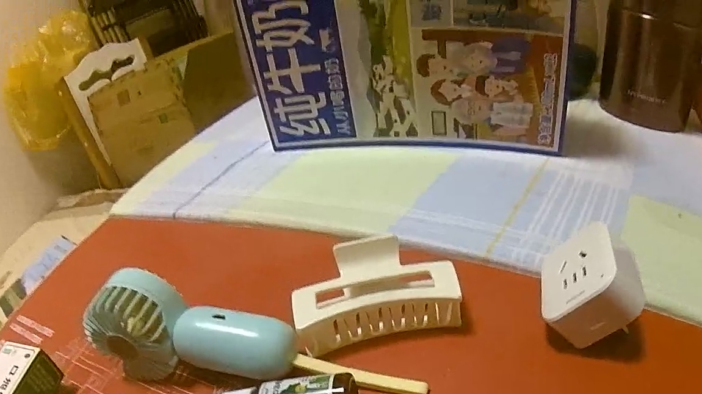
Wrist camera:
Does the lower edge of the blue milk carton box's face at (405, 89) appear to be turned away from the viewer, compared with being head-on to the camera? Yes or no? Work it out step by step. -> Normal (right, down, forward): x=-0.30, y=0.53, z=-0.79
Result: yes
